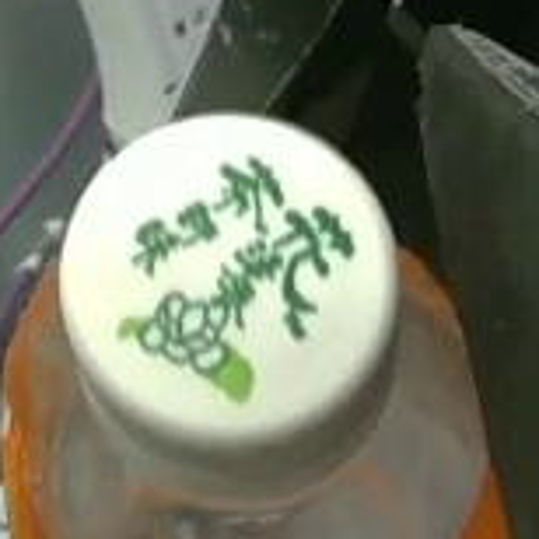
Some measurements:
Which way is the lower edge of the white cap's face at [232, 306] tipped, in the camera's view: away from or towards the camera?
Towards.
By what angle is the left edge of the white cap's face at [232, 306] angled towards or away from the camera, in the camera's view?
2° away.
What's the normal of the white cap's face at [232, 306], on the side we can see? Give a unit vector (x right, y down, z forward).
x=-0.01, y=-0.33, z=-0.95
